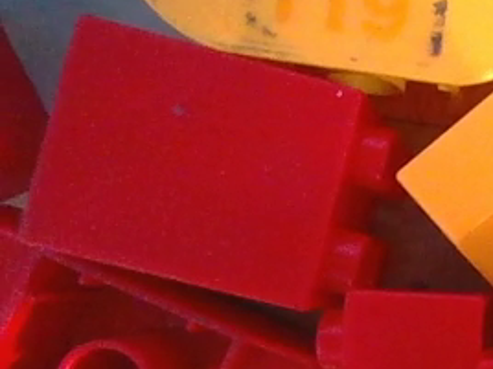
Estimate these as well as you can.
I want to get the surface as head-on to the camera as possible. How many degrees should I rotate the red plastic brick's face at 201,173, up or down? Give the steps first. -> Normal (right, down, forward): (-0.33, -0.11, -0.94)
Result: Turn it 8° down.
